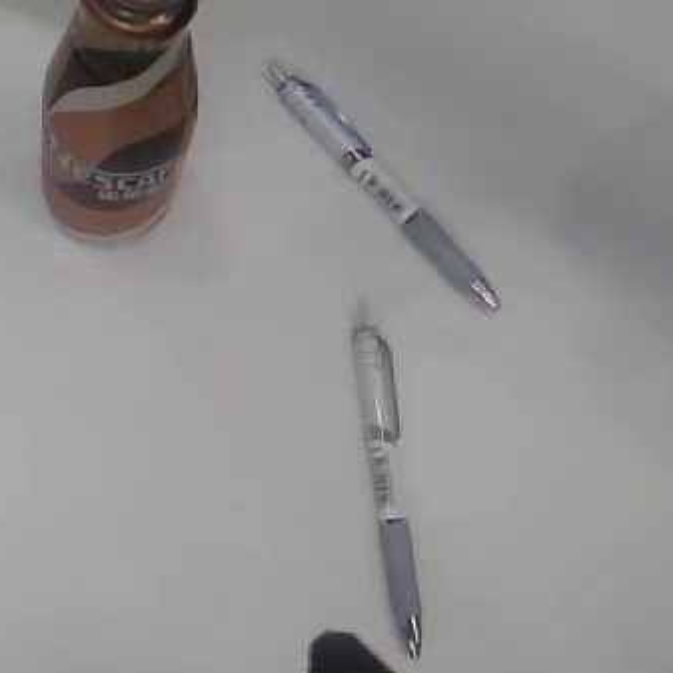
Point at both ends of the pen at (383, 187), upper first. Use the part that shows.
(271, 63) and (495, 310)
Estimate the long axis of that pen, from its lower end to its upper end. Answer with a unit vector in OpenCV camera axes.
[-0.66, -0.75, 0.04]
